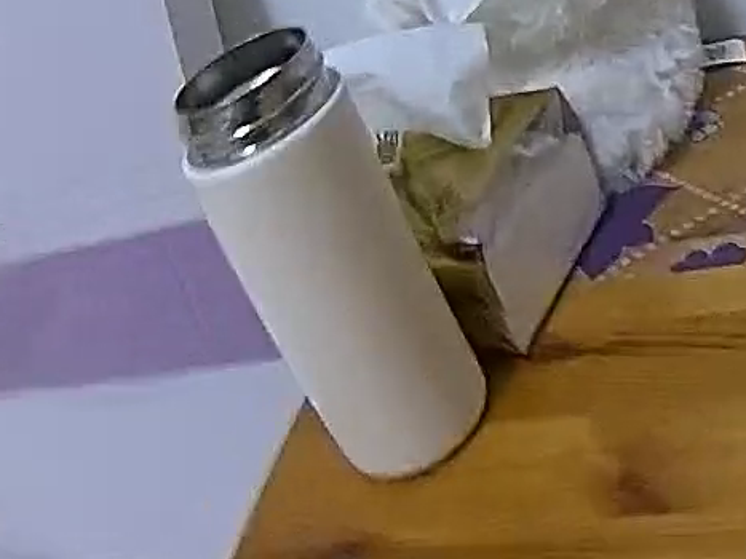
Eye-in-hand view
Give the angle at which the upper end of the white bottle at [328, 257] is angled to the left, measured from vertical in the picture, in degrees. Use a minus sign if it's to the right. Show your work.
Ends: upper [238, 43]; lower [437, 463]
Result: 25
